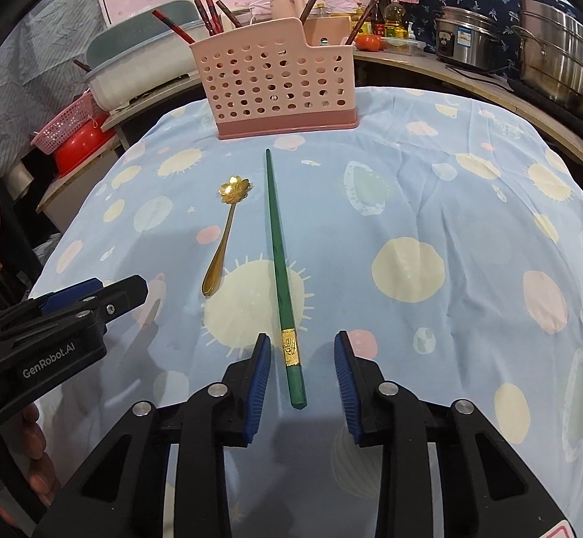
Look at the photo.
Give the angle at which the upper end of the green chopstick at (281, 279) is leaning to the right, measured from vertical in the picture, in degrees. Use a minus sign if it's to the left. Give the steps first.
Ends: upper (267, 149); lower (300, 408)
Result: -7
